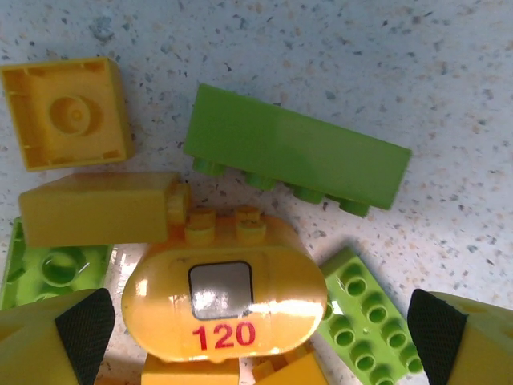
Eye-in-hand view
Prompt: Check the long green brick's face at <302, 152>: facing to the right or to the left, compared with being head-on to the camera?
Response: to the right

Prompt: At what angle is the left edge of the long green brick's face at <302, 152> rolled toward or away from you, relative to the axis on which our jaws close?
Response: 7 degrees toward me

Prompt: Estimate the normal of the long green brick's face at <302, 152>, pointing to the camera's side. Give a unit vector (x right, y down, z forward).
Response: x=0.10, y=0.24, z=-0.97

